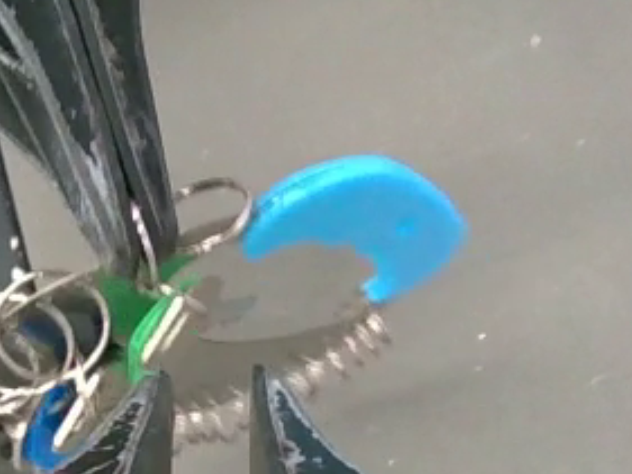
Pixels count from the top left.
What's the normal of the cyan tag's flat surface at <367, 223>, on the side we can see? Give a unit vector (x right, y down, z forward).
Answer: x=0.50, y=0.56, z=-0.66
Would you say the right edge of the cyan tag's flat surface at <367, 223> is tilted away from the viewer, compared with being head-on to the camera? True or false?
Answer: true
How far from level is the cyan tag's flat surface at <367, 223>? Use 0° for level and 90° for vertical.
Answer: 66°
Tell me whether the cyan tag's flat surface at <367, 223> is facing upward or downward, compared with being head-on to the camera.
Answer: downward
